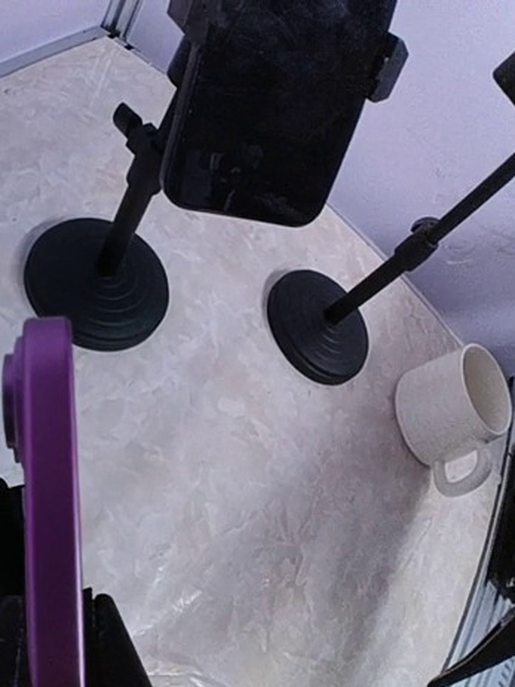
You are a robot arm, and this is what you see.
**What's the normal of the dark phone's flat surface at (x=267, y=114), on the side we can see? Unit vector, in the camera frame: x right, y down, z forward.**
x=0.37, y=0.66, z=-0.66

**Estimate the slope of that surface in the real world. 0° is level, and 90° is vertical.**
67 degrees

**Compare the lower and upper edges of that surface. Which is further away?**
lower

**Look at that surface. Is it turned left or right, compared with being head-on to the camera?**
right

